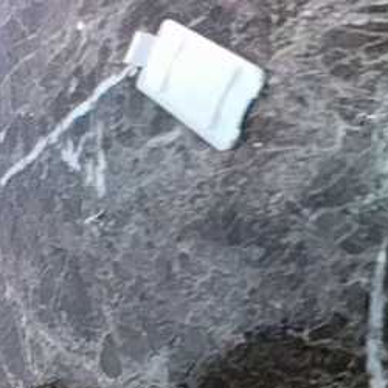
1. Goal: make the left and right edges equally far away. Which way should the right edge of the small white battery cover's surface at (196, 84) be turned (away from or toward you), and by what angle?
Turn it away from me by 51°.
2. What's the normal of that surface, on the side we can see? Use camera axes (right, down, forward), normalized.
[-0.77, -0.01, -0.64]
